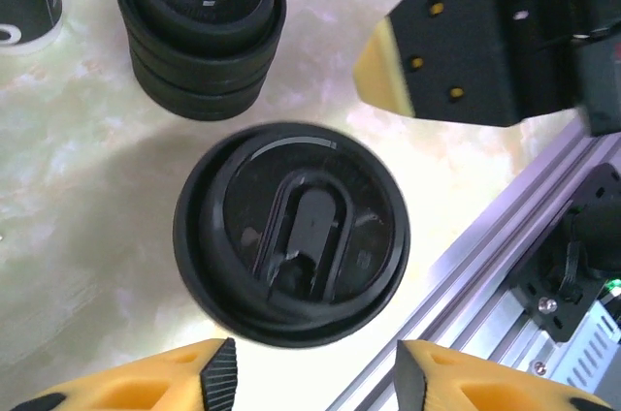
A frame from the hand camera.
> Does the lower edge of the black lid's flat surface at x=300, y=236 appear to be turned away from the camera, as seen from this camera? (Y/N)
N
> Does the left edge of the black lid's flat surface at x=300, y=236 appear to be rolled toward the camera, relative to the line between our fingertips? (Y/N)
Y
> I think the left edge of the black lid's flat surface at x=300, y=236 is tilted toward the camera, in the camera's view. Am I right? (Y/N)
Y
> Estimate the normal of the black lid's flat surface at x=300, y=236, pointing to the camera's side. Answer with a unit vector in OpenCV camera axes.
x=0.28, y=-0.39, z=-0.88
